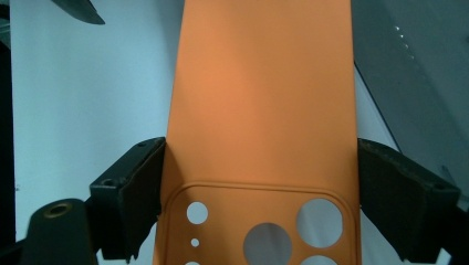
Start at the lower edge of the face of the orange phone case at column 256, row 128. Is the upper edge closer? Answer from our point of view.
no
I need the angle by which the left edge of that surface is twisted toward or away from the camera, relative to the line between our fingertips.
away by 3 degrees
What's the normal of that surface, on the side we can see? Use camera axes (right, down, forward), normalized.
(-0.04, -0.23, -0.97)
